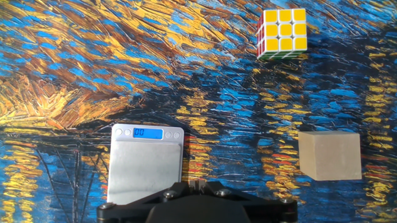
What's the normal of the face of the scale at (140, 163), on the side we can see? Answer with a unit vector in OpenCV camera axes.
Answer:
[-0.02, -0.06, -1.00]
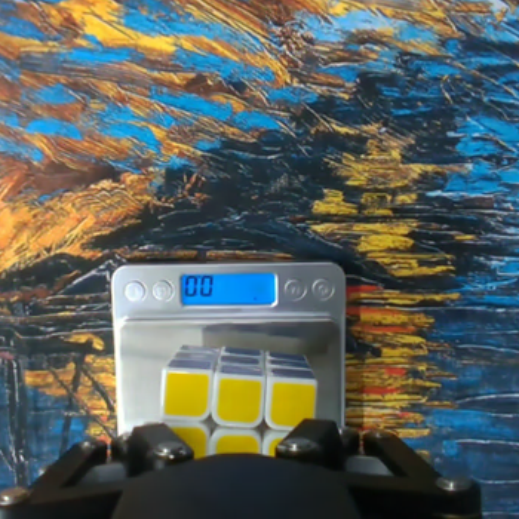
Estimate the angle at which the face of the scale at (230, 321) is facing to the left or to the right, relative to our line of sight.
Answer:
left by 2°
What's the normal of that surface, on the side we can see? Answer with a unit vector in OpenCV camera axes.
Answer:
[0.01, 0.10, -0.99]
